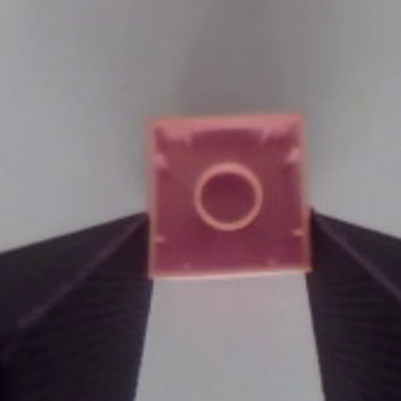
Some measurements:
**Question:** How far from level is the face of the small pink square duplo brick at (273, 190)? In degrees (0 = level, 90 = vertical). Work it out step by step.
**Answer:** Normal (right, down, forward): [-0.08, -0.13, -0.99]
Up: [-0.05, -0.14, -0.99]
Result: 2°.

